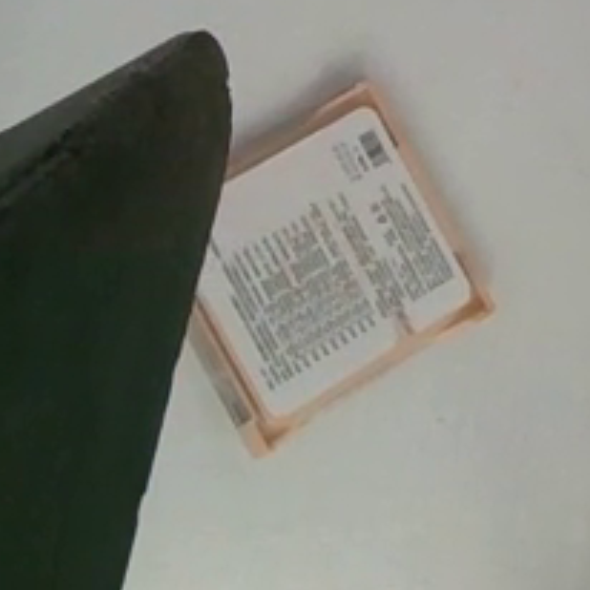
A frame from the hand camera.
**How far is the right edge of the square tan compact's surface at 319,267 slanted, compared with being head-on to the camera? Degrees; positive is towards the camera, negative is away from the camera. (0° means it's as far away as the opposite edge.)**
-4

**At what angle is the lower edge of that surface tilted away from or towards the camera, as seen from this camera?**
Away from the camera by 7°

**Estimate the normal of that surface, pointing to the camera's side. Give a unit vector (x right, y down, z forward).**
x=0.05, y=0.15, z=-0.99

